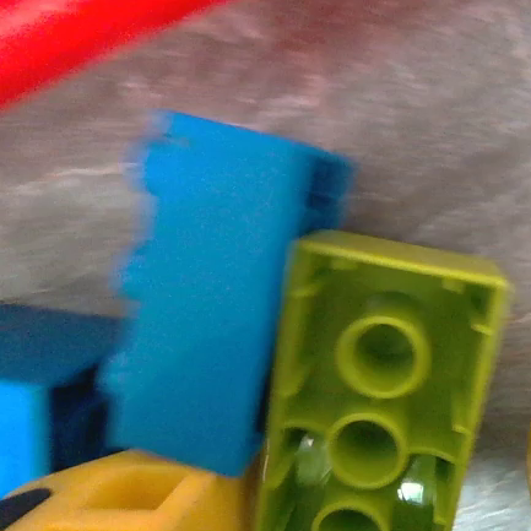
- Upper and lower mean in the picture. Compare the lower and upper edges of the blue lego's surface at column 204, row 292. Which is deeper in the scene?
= Lower.
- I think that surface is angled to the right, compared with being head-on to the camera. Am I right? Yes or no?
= No.
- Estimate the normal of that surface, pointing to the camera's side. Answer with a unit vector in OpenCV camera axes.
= [-0.29, 0.17, -0.94]
